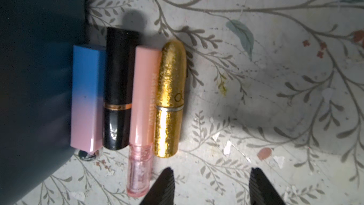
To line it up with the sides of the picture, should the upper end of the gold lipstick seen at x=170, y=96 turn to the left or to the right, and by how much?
turn it to the left by 4 degrees
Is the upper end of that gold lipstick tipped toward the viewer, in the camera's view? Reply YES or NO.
YES
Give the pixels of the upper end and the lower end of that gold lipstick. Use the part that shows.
x=174, y=39 and x=166, y=157
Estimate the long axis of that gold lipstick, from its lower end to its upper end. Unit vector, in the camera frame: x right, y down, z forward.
x=0.07, y=-0.95, z=-0.30
